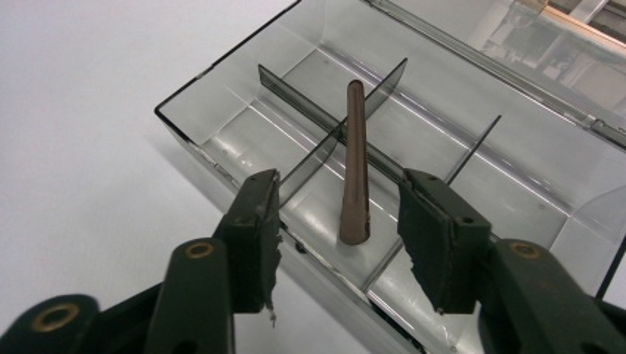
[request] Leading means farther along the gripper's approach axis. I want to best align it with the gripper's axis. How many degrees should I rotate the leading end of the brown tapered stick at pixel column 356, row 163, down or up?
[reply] turn it down by 59°
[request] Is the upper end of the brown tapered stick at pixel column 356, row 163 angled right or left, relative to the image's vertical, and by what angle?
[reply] 0°
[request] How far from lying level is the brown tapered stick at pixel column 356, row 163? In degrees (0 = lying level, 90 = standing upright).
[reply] 11°
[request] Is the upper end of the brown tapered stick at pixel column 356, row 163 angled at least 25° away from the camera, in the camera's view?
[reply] nope
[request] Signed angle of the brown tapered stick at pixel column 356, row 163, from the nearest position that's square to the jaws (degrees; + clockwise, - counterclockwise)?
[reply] 1
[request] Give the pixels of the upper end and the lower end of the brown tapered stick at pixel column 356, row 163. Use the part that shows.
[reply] column 355, row 80 and column 356, row 244
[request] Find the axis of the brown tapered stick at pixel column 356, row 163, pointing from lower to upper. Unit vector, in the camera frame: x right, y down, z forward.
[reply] [0.02, -0.98, 0.22]
